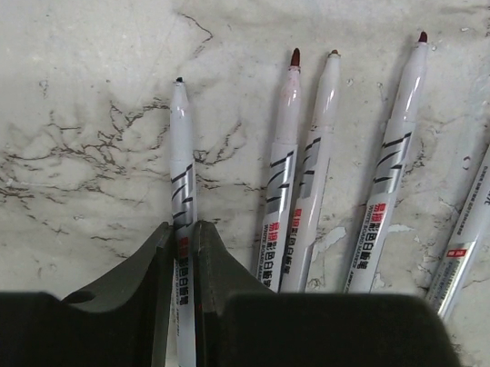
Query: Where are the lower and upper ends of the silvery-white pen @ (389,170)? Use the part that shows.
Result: (357,295) and (424,32)
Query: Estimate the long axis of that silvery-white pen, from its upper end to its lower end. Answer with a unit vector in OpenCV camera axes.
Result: [-0.17, 0.97, 0.17]
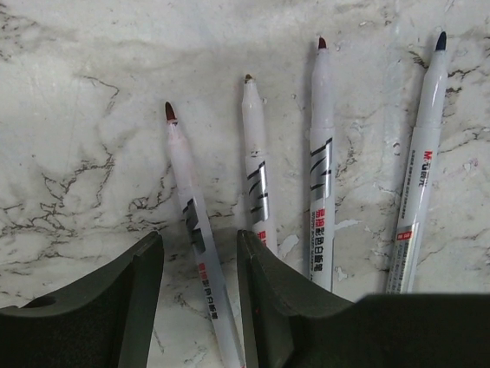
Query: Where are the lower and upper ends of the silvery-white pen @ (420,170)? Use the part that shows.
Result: (398,295) and (443,32)
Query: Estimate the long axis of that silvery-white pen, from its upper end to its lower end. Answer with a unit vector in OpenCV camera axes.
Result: [-0.03, 0.97, 0.23]
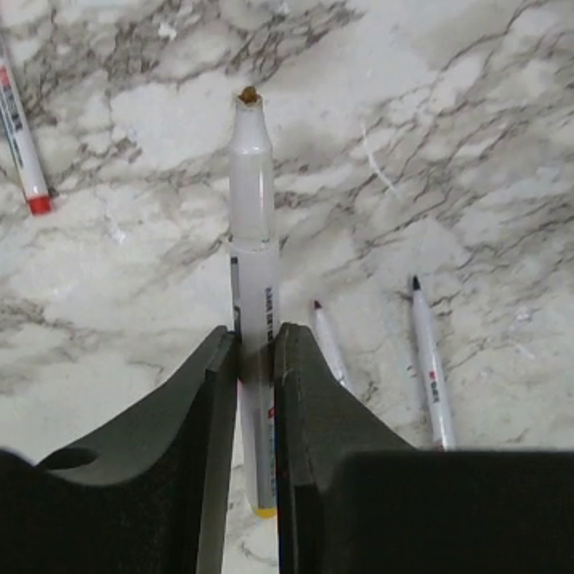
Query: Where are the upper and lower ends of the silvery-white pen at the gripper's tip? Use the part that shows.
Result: (252,87) and (258,517)
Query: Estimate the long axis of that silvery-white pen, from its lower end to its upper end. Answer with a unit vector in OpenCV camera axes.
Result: [0.01, -0.83, -0.56]
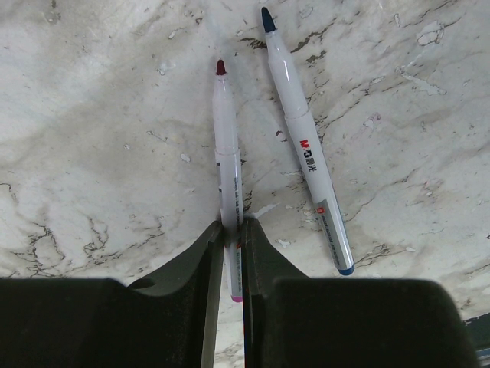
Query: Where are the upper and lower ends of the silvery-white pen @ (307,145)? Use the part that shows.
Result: (263,7) and (348,274)
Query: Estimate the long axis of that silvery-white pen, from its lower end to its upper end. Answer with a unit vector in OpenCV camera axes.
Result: [-0.38, -0.76, -0.53]
